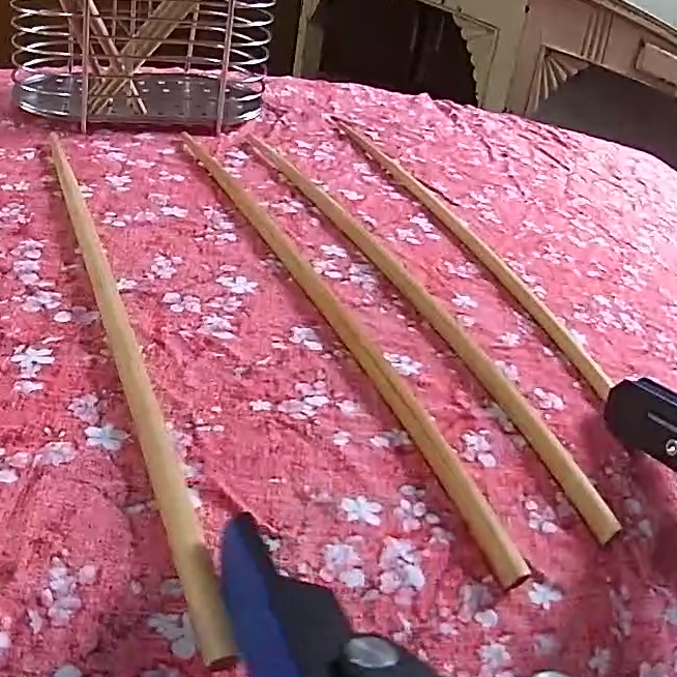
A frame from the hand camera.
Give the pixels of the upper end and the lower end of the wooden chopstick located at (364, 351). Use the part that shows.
(183, 134) and (519, 584)
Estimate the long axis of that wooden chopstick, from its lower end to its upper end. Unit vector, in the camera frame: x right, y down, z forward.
(-0.46, -0.61, 0.64)
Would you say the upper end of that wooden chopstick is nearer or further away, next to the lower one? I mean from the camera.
Further away
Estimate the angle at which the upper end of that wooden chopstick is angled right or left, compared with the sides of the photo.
Left by 37 degrees
